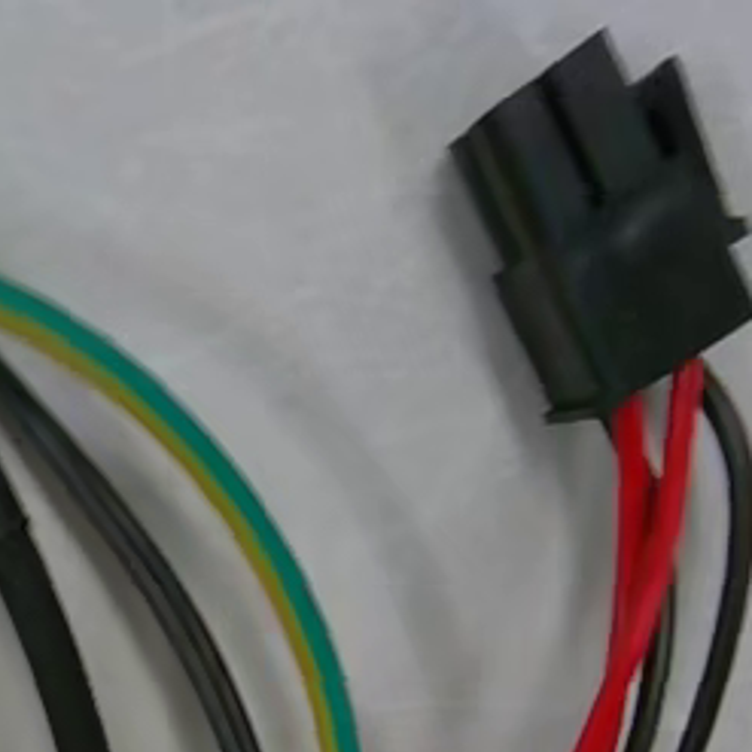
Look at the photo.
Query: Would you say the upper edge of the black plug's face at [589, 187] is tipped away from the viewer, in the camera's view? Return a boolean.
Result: True
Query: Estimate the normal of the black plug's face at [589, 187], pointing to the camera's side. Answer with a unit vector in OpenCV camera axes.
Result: [0.06, -0.13, -0.99]
